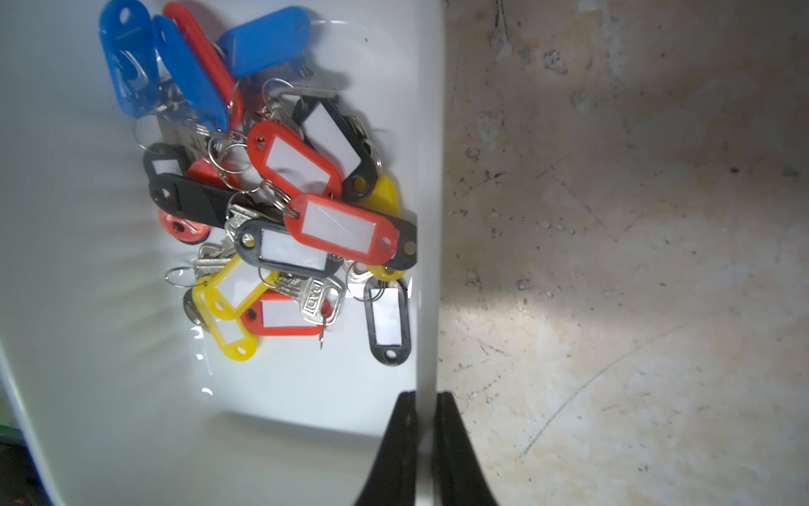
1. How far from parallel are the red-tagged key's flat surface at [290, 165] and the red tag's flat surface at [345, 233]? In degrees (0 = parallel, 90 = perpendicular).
4°
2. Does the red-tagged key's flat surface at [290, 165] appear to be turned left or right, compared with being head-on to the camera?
Left
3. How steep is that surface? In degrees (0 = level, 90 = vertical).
5°
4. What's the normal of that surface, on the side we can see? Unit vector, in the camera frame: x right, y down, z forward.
[-0.09, 0.26, -0.96]
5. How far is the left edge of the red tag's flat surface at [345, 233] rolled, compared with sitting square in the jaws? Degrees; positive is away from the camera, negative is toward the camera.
0
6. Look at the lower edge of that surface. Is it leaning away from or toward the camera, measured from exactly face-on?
Away
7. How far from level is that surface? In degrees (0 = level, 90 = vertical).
9°
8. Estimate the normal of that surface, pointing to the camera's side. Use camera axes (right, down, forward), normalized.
[-0.04, 0.20, -0.98]
